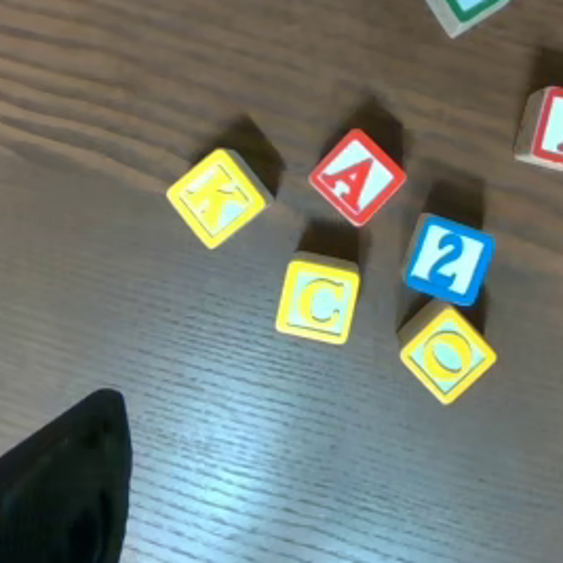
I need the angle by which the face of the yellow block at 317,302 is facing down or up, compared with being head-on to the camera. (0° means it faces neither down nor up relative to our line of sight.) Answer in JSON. {"direction": "down", "degrees": 12}
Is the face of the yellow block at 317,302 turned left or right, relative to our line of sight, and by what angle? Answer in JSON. {"direction": "left", "degrees": 4}
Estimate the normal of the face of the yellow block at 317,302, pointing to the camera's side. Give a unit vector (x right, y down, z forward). [-0.11, 0.17, -0.98]
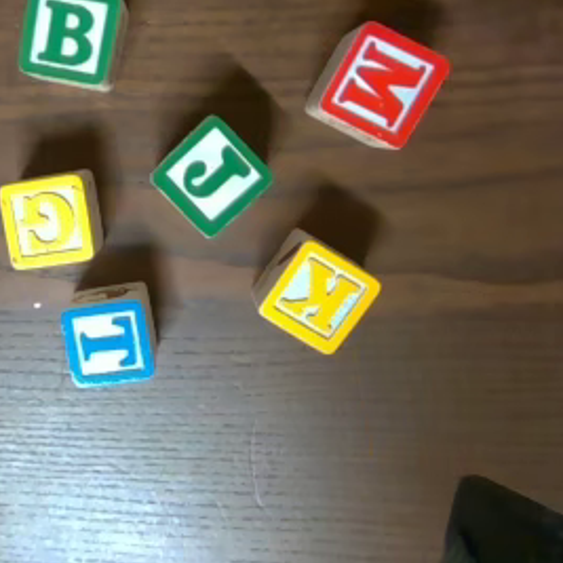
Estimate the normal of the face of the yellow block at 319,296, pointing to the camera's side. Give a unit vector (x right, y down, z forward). [0.12, 0.20, -0.97]
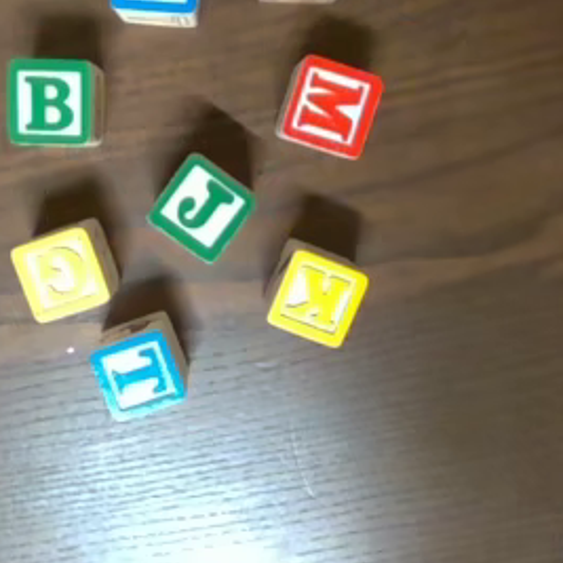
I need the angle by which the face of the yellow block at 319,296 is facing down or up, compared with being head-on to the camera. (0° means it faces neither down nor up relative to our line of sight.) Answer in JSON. {"direction": "down", "degrees": 13}
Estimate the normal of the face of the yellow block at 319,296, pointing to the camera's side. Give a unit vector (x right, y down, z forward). [0.08, 0.21, -0.98]
